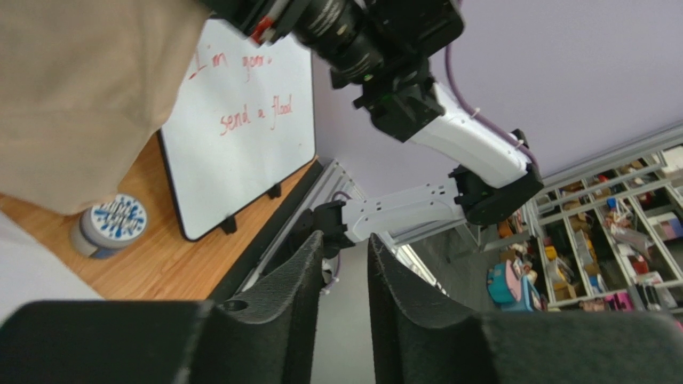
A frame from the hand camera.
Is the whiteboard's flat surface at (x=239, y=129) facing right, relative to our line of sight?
yes

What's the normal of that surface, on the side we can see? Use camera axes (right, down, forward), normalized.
[0.93, 0.14, -0.35]

